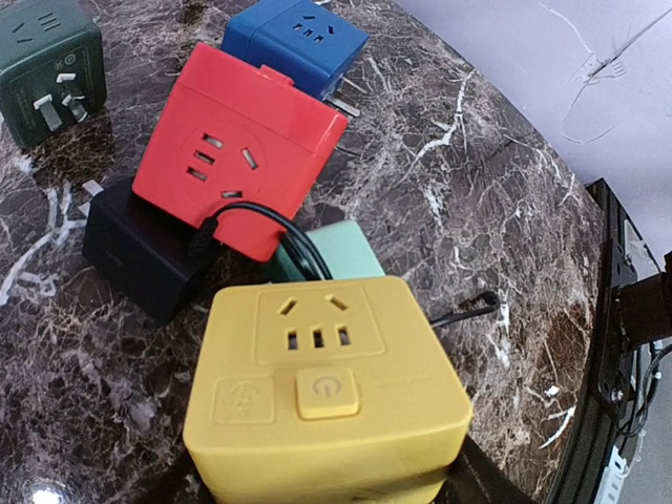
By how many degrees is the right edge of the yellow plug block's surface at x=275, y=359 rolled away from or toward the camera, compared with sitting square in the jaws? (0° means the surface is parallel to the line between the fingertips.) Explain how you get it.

Normal (right, down, forward): (0.01, -0.84, -0.54)
Line between the fingertips: (1.00, -0.02, 0.01)
Result: Away from the camera by 1°.

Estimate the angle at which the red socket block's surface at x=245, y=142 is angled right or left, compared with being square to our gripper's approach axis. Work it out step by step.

Normal (right, down, forward): (0.01, 0.35, -0.94)
Fingers: (-0.02, -0.40, 0.92)
Result: 0°.

